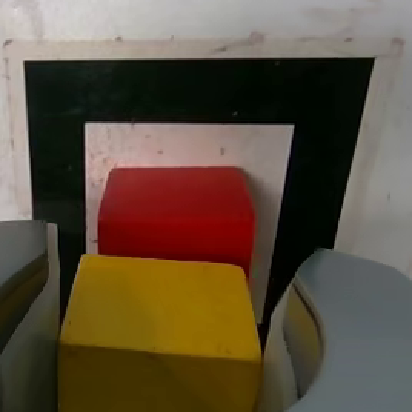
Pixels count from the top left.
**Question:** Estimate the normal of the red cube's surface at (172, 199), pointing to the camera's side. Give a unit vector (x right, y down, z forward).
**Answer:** [0.05, -0.92, -0.39]

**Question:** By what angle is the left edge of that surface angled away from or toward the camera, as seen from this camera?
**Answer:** toward the camera by 4 degrees

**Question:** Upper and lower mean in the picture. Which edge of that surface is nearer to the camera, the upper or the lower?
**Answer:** the lower edge

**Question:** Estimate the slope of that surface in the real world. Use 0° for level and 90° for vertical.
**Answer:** 90 degrees

